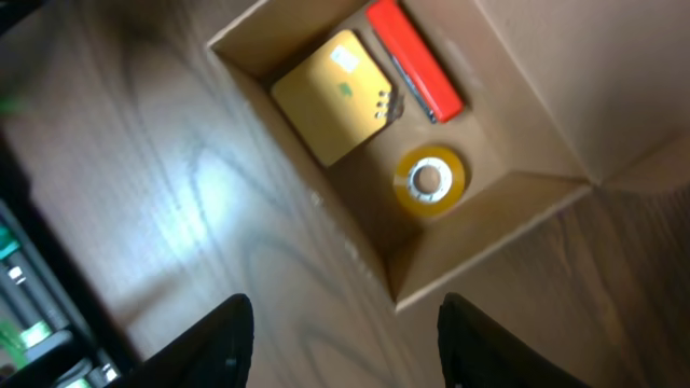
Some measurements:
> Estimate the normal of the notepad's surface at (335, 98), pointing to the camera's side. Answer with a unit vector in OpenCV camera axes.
[-0.08, 0.11, -0.99]
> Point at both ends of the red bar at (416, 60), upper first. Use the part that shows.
(374, 2) and (455, 115)
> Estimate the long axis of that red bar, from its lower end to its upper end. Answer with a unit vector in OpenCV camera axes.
[-0.56, -0.83, 0.04]
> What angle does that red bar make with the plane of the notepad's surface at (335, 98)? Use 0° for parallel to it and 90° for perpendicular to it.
5 degrees
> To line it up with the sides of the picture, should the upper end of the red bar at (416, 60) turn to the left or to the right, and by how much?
Turn it 36 degrees right
